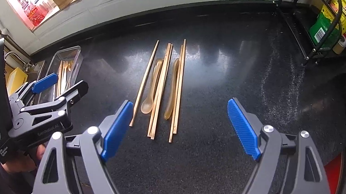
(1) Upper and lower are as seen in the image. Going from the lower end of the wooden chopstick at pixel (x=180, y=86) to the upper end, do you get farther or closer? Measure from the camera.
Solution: farther
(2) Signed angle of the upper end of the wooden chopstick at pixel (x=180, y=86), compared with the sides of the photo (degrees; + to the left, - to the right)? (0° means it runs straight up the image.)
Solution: -6
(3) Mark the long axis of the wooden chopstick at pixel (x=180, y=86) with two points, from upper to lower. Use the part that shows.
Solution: (x=185, y=39) and (x=174, y=134)
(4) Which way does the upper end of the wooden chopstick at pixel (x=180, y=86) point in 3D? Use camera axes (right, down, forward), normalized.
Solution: [0.12, -0.95, 0.28]
